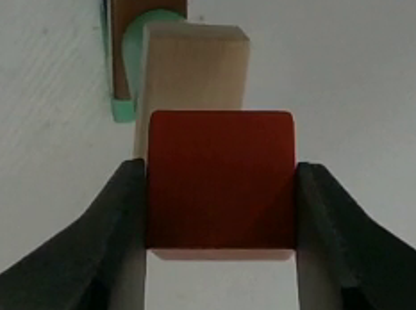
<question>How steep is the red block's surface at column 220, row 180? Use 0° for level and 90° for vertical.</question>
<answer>39°</answer>
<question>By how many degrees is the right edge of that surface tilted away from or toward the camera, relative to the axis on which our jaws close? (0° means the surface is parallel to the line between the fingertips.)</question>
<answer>Away from the camera by 3°</answer>
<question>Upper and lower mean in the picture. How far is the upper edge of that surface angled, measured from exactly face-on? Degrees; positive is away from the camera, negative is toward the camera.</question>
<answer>9</answer>
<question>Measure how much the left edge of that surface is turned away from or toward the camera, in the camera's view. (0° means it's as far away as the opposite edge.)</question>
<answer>Toward the camera by 1°</answer>
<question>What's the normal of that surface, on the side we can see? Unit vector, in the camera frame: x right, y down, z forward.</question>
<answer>[0.01, -0.18, -0.98]</answer>
